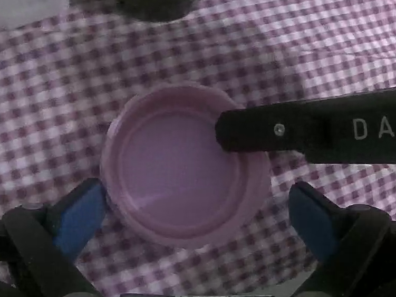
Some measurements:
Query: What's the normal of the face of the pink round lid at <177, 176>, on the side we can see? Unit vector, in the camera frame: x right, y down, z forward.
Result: x=0.15, y=-0.25, z=-0.96
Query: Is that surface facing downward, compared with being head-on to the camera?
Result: Nope
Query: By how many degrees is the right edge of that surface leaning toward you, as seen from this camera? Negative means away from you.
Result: -6
